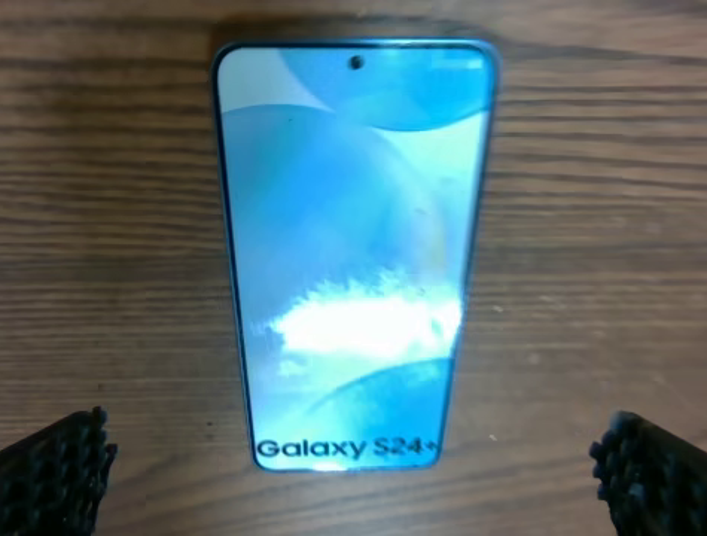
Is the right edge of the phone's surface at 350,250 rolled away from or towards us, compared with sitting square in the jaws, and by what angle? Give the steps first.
Normal (right, down, forward): [0.06, 0.46, -0.89]
Line between the fingertips: [1.00, 0.01, 0.03]
Result: 2 deg away.
